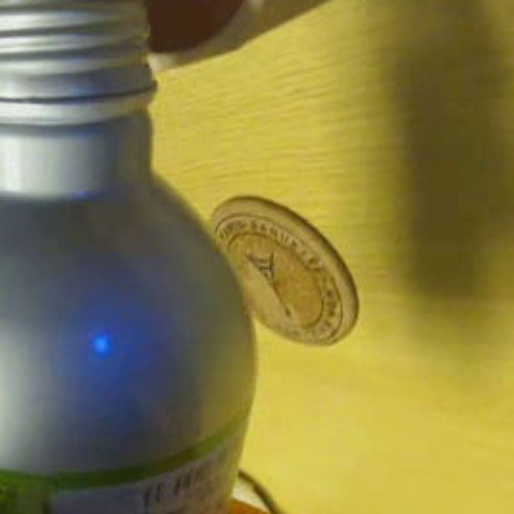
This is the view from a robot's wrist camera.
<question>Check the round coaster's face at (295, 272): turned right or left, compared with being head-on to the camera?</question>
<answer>left</answer>
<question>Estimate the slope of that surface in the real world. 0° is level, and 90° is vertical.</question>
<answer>2 deg</answer>
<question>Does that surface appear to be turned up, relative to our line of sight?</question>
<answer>no</answer>
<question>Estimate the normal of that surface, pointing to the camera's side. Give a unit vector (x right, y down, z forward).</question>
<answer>[-0.61, 0.58, -0.55]</answer>
